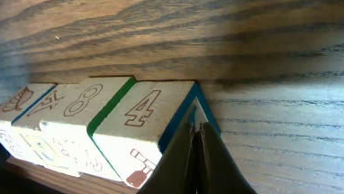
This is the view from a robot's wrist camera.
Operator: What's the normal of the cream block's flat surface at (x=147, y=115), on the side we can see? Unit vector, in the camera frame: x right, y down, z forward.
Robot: [-0.39, -0.74, -0.55]
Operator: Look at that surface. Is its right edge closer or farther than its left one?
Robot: Closer.
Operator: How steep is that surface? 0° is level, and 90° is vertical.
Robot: 90°.
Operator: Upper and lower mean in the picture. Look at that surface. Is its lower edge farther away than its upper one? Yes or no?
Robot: No.
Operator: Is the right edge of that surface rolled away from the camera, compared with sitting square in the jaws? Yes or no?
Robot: No.
